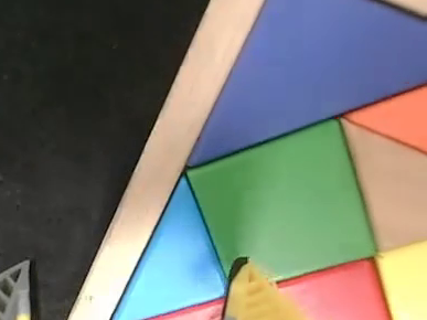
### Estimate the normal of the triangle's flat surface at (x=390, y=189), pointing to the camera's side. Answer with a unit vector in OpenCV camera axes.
x=0.06, y=0.25, z=-0.97

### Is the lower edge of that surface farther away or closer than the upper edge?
farther away

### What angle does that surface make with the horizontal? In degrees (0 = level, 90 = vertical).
1 degree

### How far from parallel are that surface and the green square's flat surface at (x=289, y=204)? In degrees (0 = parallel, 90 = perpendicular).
1 degree

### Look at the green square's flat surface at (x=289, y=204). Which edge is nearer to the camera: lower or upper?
upper

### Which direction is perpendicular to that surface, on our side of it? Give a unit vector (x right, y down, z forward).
x=0.07, y=0.24, z=-0.97

